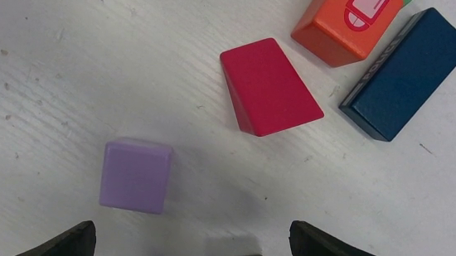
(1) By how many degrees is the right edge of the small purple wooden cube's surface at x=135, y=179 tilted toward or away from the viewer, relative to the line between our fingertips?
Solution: Away from the viewer by 3°
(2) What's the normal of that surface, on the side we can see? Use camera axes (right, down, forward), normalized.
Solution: [0.14, 0.01, -0.99]
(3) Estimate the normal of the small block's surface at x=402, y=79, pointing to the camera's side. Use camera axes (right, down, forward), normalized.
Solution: [0.11, 0.04, -0.99]
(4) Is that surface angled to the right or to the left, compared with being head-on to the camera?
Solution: To the right
